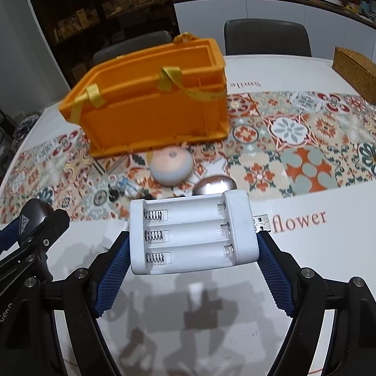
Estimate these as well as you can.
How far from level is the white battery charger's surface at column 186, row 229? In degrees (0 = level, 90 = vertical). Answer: 9 deg
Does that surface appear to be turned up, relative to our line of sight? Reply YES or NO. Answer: YES
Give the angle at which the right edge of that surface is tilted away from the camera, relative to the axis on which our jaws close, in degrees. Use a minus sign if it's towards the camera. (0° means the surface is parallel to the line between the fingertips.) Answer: 0
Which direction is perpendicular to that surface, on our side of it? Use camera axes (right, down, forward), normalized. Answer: (-0.02, -0.50, -0.87)
